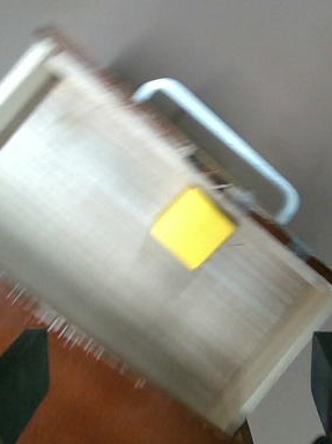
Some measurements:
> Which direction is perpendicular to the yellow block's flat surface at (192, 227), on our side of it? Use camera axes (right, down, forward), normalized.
(-0.10, 0.18, -0.98)
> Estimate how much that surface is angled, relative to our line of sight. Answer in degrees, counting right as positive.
-2
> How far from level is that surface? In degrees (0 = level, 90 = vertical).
6 degrees
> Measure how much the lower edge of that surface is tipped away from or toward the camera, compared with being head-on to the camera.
away from the camera by 11 degrees
